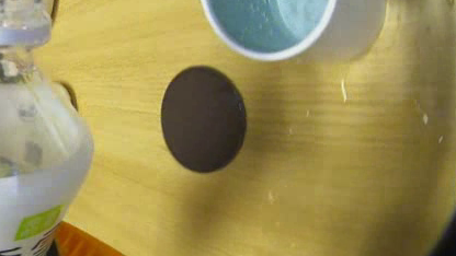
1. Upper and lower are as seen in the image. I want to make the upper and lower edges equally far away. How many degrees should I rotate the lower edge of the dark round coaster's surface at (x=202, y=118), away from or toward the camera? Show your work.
Normal (right, down, forward): x=-0.52, y=0.11, z=-0.85
Result: turn it 6 deg toward the camera
